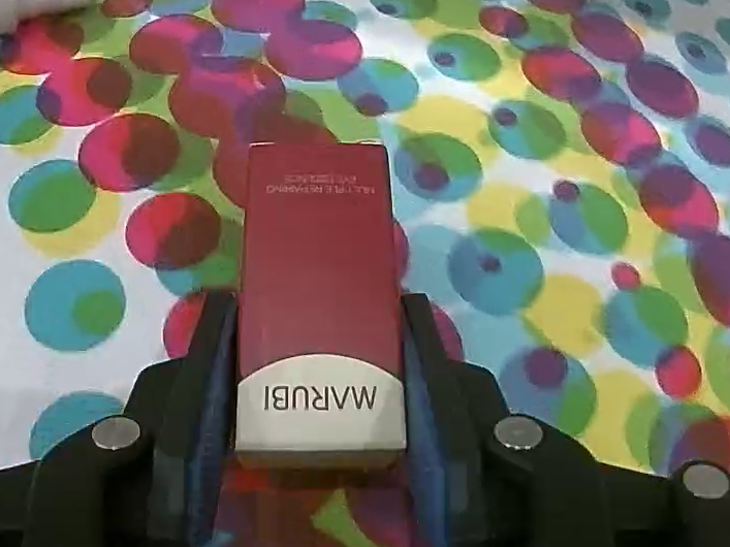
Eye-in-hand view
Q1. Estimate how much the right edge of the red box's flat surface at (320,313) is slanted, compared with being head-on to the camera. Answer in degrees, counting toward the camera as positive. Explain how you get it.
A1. Normal (right, down, forward): (0.07, -0.48, -0.88)
Result: -1

